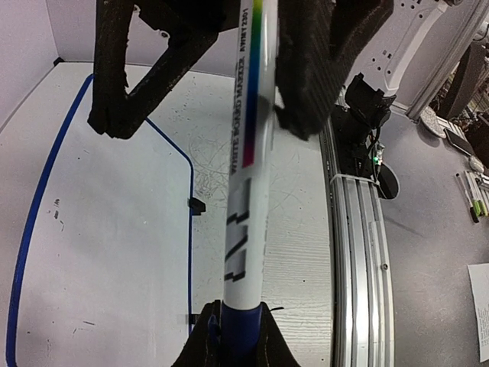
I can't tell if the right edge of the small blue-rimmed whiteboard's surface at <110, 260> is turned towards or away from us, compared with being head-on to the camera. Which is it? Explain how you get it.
Normal (right, down, forward): (0.92, -0.27, -0.30)
Result: Away
